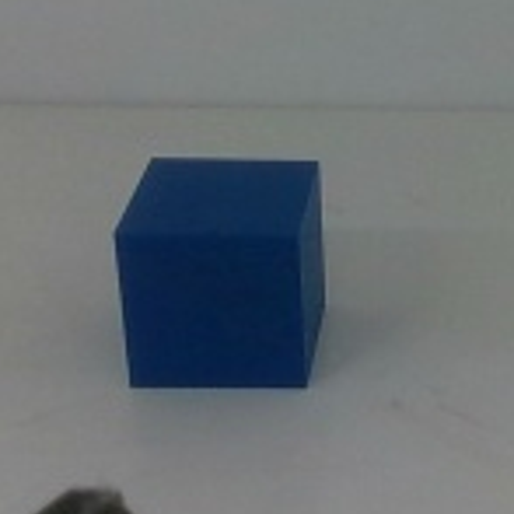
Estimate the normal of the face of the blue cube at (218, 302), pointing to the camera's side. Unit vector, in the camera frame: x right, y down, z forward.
[-0.12, 0.57, -0.82]

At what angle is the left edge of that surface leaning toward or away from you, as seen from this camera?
10 deg away.

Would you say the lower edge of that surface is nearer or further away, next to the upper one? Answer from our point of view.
Further away.

